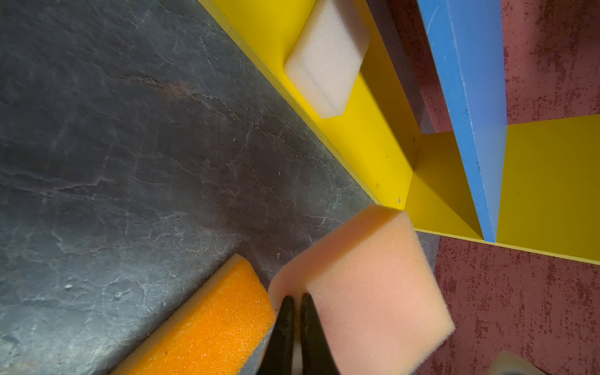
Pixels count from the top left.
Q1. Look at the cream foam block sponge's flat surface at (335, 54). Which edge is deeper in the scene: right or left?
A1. the right edge

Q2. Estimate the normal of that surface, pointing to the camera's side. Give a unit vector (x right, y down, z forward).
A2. x=0.66, y=0.05, z=-0.75

